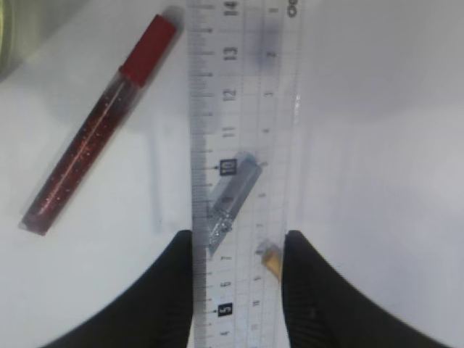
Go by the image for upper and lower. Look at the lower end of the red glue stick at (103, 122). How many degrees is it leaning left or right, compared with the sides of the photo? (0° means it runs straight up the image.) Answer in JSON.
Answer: {"direction": "left", "degrees": 34}
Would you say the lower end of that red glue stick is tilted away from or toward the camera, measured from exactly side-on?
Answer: away
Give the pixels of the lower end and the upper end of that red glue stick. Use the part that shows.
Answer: (30, 231) and (170, 20)
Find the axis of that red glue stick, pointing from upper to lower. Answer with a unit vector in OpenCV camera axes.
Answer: [-0.60, 0.78, 0.20]
